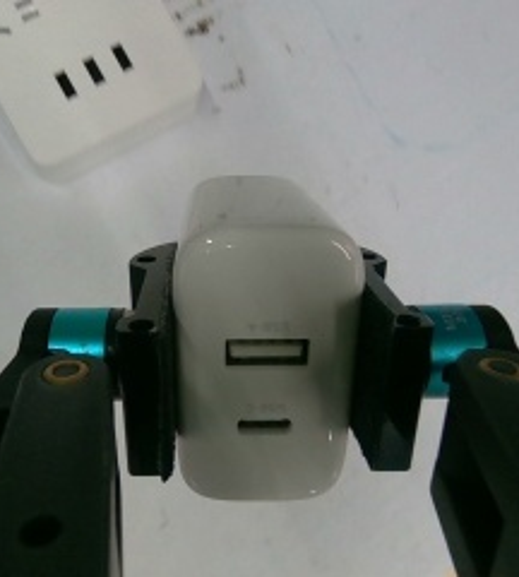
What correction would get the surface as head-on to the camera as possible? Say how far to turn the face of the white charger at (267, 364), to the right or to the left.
turn it left by 8 degrees

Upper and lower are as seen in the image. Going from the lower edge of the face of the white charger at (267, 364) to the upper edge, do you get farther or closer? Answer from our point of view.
closer

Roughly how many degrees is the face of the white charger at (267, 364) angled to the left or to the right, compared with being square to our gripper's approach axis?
0 degrees

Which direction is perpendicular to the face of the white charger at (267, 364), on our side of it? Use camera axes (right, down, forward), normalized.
[0.12, 0.28, -0.95]

